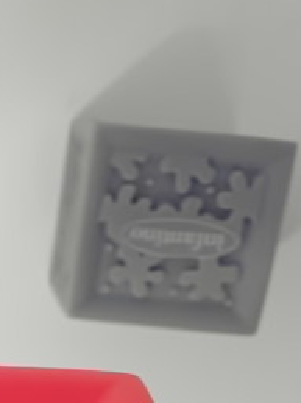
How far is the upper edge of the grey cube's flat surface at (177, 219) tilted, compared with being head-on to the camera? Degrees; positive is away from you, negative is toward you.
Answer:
-6
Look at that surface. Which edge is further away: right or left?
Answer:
Right
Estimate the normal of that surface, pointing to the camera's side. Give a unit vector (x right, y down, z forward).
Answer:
[0.22, 0.08, -0.97]
